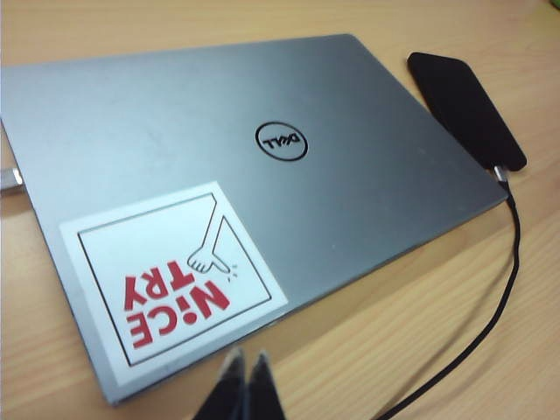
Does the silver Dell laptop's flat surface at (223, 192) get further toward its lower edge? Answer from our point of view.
no
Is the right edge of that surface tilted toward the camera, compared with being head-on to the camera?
no
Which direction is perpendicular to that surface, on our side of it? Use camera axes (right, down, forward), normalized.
(0.26, -0.57, -0.77)
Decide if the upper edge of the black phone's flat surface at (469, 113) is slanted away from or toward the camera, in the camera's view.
away
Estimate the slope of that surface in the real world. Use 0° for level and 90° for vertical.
1°
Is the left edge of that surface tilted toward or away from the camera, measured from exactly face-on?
toward
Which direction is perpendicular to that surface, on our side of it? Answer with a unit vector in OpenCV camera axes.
(0.26, -0.56, -0.78)
